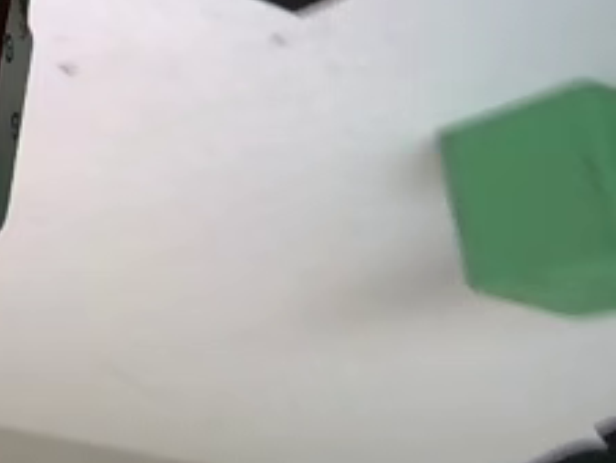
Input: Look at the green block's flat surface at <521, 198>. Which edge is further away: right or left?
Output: Left
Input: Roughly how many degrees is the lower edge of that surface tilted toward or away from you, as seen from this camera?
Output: 11 degrees toward
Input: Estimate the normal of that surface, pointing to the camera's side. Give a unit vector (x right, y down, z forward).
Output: x=-0.71, y=-0.14, z=-0.69
